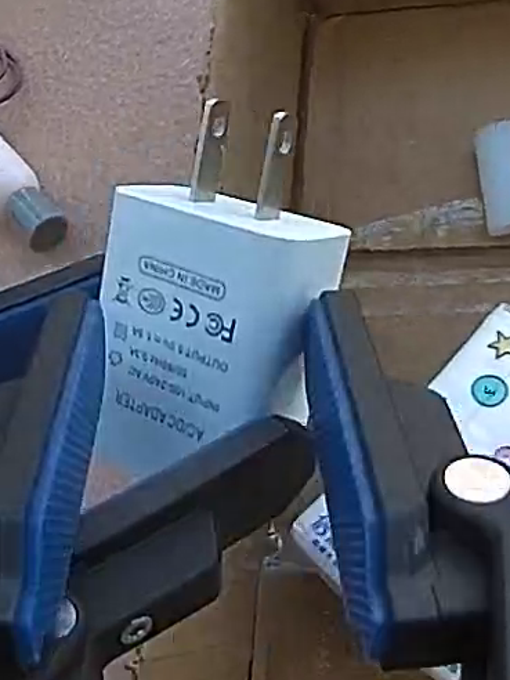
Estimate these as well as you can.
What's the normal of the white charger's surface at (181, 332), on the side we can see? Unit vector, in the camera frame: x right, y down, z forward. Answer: [-0.48, 0.16, -0.86]
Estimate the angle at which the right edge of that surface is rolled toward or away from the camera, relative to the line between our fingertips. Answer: Toward by 32 deg.
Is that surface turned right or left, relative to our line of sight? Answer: Left.
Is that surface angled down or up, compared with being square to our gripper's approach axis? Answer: Up.
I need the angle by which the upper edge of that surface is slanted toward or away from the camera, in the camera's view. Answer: Toward by 10 deg.
